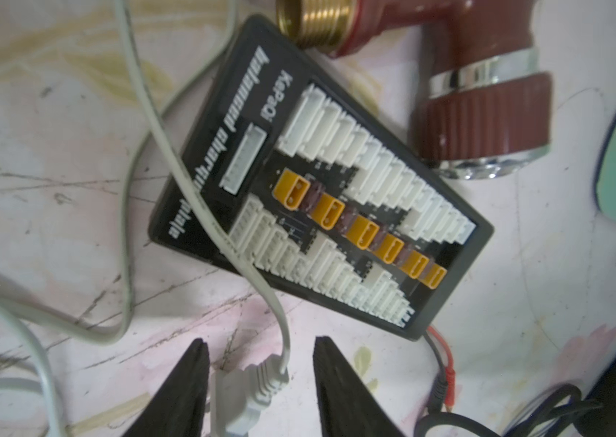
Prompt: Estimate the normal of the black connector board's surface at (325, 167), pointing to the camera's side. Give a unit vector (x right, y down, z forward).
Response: x=0.44, y=0.36, z=-0.82

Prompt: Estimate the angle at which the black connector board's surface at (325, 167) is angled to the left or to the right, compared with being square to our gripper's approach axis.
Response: right by 16°

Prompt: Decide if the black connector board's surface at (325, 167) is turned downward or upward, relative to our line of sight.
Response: down

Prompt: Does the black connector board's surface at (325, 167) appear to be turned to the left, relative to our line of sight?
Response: no

